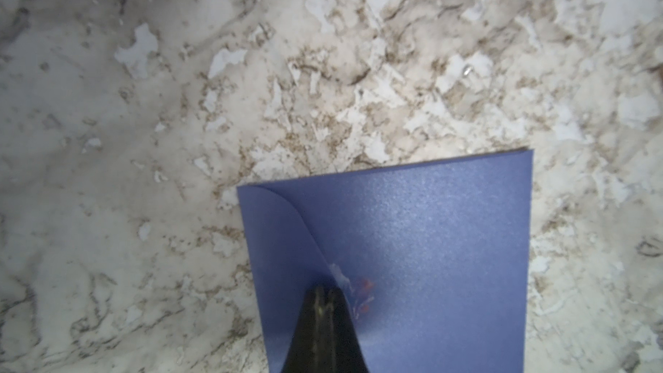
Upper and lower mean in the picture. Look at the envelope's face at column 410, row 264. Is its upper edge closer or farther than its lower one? Closer
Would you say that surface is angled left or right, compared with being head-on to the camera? Right
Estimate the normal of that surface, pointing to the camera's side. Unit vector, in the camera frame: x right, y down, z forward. [0.11, 0.28, -0.95]
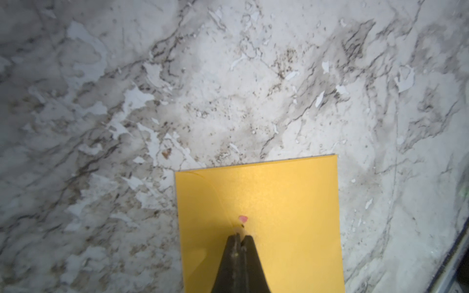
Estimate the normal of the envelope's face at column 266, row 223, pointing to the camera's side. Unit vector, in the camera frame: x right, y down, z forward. [0.26, 0.00, -0.97]
